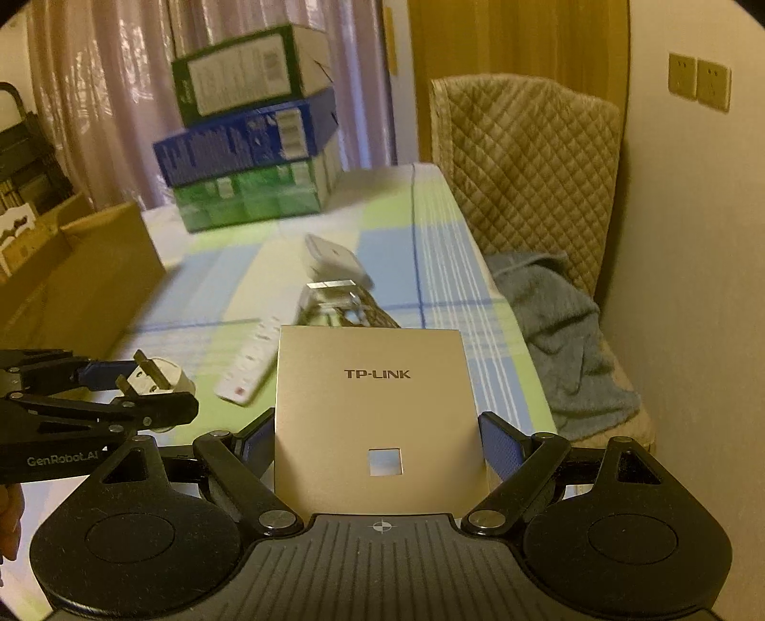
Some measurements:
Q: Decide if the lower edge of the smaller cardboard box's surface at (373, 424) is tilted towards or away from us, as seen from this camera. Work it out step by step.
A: Normal (right, down, forward): [0.19, -0.56, -0.80]
Result: towards us
